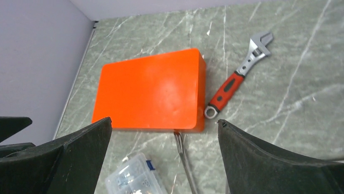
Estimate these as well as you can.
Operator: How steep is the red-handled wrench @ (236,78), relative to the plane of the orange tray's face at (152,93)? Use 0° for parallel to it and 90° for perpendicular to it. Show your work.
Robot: Ends: upper (271,32); lower (206,117)
Axis, lower to upper (right, down, forward): [0.61, -0.79, 0.02]
Other normal: [-0.41, -0.30, -0.86]
Result: 1°.
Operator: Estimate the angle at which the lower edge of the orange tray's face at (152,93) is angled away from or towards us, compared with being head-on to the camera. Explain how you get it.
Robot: Normal (right, down, forward): [-0.41, -0.30, -0.86]
Result: Towards us by 22°.
